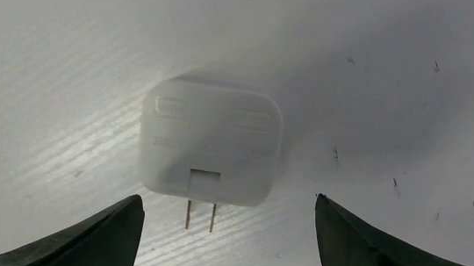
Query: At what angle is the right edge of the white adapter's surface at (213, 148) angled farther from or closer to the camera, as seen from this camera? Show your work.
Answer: Normal (right, down, forward): (-0.05, 0.18, -0.98)
Result: 7 degrees closer.
